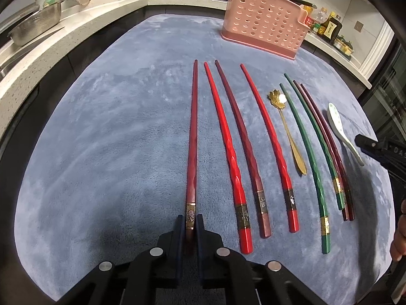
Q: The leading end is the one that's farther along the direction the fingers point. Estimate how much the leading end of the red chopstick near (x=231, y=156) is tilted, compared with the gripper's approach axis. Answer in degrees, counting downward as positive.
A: -53
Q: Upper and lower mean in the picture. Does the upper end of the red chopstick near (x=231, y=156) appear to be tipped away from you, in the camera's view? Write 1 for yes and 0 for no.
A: 1
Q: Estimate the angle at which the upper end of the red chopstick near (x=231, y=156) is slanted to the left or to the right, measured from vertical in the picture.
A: 12° left
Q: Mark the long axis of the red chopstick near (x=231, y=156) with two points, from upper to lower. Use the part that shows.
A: (x=204, y=61) and (x=247, y=254)
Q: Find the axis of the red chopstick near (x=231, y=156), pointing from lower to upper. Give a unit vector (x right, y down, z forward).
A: [-0.12, -0.87, 0.49]
